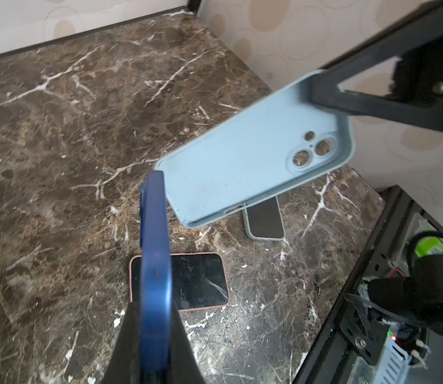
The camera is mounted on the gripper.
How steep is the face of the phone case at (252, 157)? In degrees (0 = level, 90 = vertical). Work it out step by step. Normal (right, down, forward): [0.16, 0.44, -0.88]
Up: [0.48, -0.41, -0.77]
Result: 55 degrees
